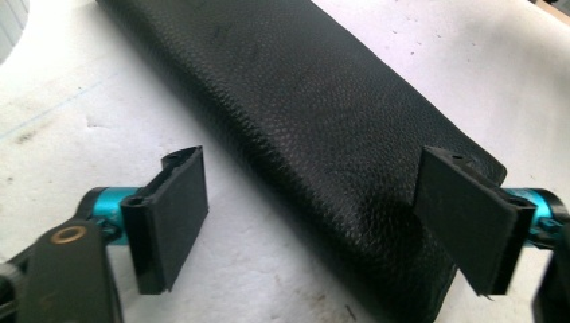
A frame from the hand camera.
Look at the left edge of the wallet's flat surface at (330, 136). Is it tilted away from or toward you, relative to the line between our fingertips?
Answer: Toward
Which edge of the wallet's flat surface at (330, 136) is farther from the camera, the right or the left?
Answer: Right
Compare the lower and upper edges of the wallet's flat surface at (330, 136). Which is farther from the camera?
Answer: Upper
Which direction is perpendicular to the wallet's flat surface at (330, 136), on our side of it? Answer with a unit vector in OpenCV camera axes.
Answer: x=0.26, y=-0.49, z=-0.83
